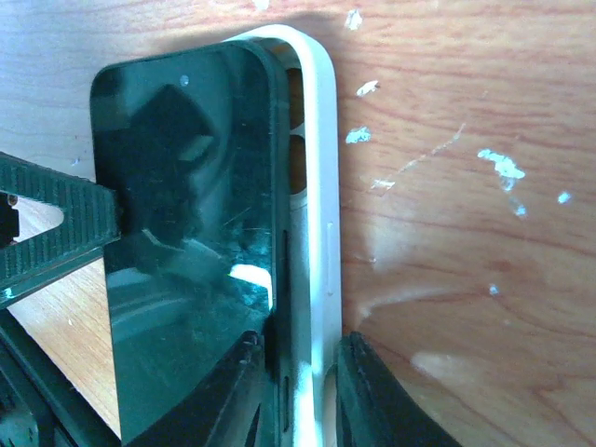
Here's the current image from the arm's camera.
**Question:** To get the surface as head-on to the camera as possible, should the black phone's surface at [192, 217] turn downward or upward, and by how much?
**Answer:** Turn it up by 10°.

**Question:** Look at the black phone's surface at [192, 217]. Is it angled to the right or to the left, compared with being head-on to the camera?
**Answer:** Left.

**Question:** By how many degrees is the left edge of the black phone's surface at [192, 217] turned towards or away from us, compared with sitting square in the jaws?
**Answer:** Away by 29°.

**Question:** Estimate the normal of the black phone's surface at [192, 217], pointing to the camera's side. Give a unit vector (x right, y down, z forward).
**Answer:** [-0.50, 0.13, -0.85]

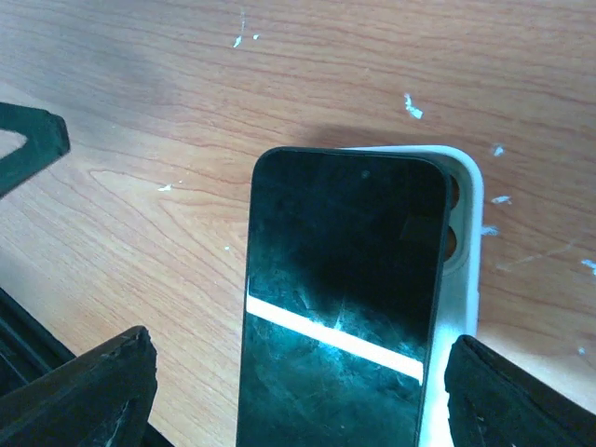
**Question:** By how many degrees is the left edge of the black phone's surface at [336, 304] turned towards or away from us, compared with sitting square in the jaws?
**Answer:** Away by 23°.

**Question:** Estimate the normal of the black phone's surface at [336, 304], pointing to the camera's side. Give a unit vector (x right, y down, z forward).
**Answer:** [-0.41, 0.08, -0.91]

